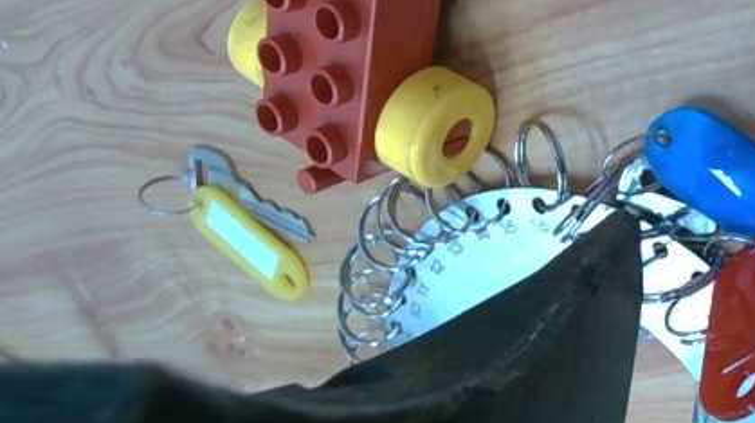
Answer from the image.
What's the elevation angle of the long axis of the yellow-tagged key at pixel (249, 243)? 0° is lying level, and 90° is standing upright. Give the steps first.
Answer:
Ends: right (306, 292); left (189, 192)
Axis, left to right (right, down, forward): x=0.70, y=0.65, z=-0.30
Up: x=-0.72, y=0.38, z=-0.58
Result: 5°
